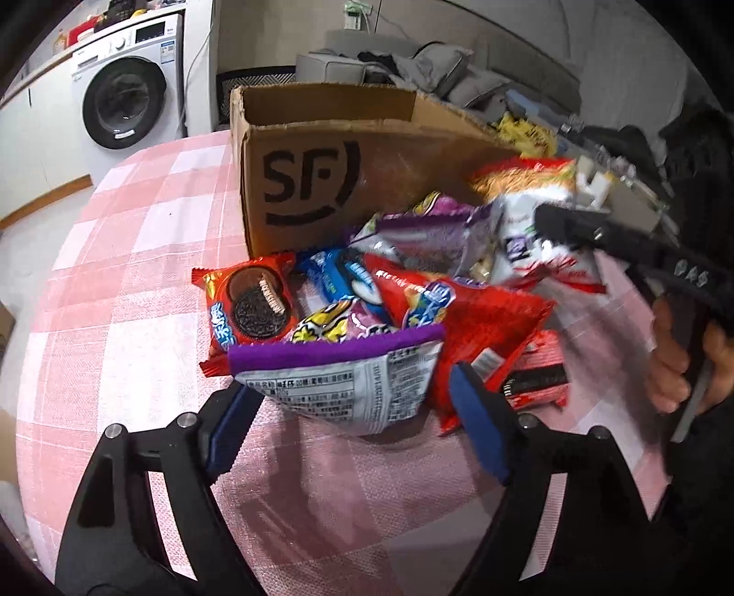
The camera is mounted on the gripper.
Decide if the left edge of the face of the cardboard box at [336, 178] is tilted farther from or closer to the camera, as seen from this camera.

closer

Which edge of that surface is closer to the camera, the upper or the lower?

upper

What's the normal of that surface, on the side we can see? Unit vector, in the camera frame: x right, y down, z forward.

x=0.38, y=0.77, z=-0.52

